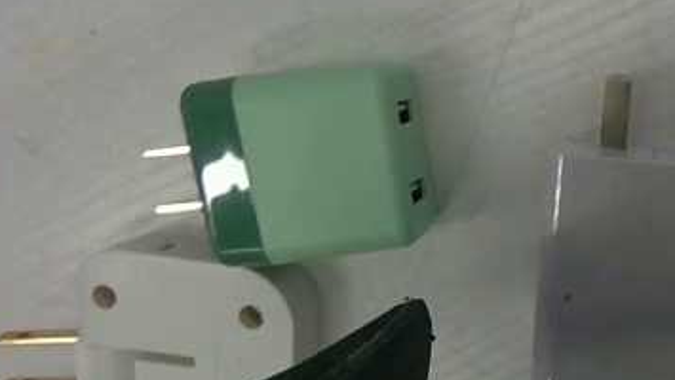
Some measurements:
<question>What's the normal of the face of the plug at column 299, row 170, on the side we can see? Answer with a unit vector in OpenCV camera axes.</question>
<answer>[-0.33, 0.20, -0.92]</answer>
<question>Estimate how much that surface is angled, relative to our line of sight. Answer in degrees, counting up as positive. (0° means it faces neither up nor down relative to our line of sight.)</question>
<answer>-11</answer>
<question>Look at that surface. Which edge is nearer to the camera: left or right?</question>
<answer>right</answer>
